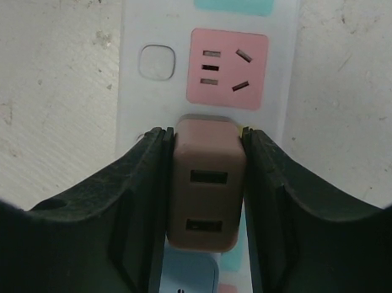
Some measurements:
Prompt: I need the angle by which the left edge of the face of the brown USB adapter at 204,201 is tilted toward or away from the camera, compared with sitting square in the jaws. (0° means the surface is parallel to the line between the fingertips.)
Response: Toward by 1°

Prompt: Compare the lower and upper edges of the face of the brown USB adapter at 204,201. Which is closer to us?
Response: Upper

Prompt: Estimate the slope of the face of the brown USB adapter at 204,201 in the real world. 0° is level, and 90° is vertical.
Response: 6°

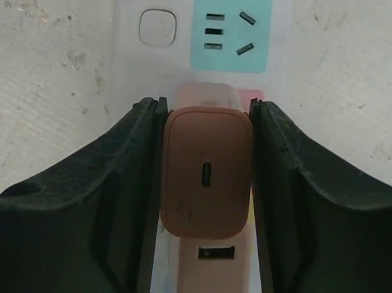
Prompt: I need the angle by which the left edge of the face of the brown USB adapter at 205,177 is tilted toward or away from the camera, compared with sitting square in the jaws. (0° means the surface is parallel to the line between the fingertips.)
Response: Toward by 5°

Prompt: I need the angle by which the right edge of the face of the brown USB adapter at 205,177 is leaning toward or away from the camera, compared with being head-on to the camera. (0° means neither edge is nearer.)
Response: Away by 5°

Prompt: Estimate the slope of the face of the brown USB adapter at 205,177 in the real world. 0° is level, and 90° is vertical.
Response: 5°

